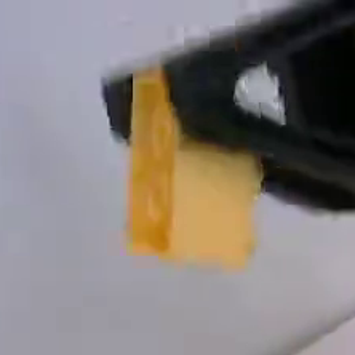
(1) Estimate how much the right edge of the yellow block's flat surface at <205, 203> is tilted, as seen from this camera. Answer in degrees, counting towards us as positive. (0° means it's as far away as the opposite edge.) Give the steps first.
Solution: Normal (right, down, forward): [0.50, 0.12, -0.86]
Result: -32
